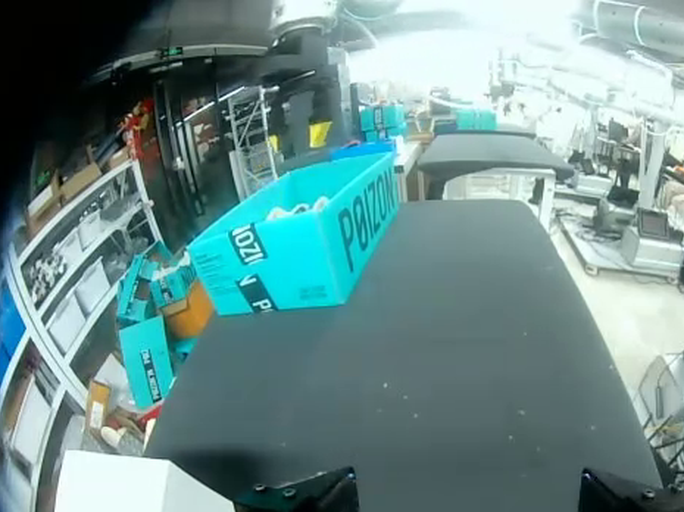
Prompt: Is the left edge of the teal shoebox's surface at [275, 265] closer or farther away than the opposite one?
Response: Farther away

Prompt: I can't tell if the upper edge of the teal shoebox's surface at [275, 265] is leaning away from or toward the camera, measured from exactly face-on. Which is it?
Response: Toward

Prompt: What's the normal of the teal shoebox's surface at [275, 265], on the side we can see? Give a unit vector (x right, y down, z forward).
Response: [-0.30, 0.49, -0.82]

